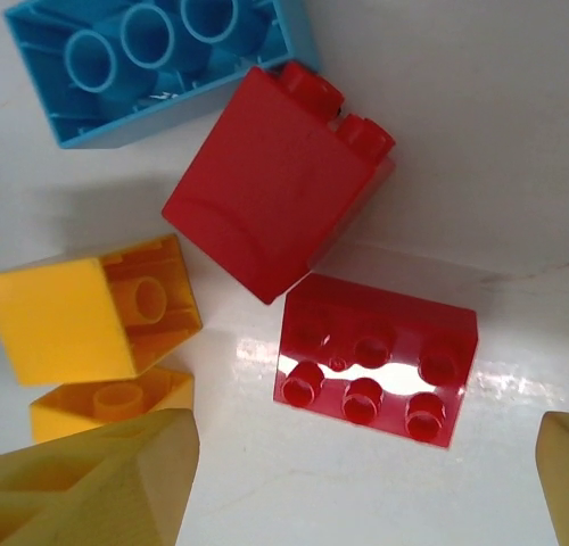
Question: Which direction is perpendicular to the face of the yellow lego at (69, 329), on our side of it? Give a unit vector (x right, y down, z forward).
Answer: x=-0.37, y=0.26, z=-0.89

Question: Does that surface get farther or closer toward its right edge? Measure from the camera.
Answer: closer

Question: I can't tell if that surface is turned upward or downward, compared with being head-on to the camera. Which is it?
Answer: downward

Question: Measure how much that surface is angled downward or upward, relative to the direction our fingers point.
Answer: upward by 11°

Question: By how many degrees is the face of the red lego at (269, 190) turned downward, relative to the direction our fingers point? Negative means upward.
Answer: -11

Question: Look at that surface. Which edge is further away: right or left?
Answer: the left edge

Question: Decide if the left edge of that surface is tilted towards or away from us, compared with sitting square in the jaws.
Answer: away from us

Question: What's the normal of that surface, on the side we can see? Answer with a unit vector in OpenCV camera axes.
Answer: x=-0.35, y=0.26, z=-0.90

